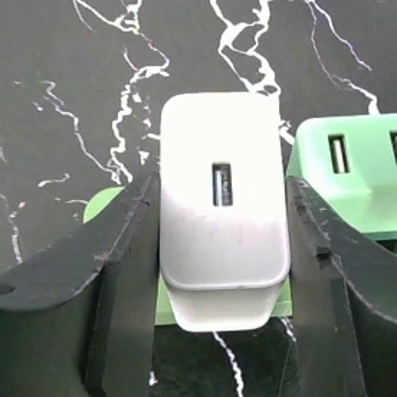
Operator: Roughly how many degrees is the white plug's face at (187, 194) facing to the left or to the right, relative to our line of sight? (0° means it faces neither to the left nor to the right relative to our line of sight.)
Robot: Left by 3 deg
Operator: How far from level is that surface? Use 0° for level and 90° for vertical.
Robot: 8 deg
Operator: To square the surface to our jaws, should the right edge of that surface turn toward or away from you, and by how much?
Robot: Turn it toward me by 1 deg
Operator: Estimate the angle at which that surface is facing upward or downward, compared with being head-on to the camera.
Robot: Up by 24 deg
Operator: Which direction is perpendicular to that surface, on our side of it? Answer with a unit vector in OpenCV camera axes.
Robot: (-0.03, -0.40, -0.92)
